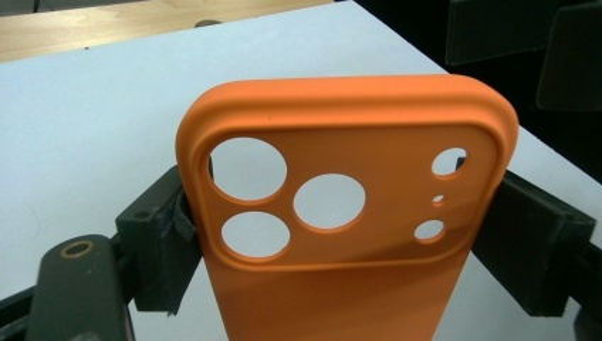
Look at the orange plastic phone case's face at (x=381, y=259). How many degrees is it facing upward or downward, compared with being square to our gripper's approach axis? 12 deg downward
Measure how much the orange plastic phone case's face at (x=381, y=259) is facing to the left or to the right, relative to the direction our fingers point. 3 deg to the right
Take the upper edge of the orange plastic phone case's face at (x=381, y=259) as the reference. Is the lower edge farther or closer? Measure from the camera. Farther
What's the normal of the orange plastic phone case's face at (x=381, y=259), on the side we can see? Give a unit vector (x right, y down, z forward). [0.05, 0.49, -0.87]
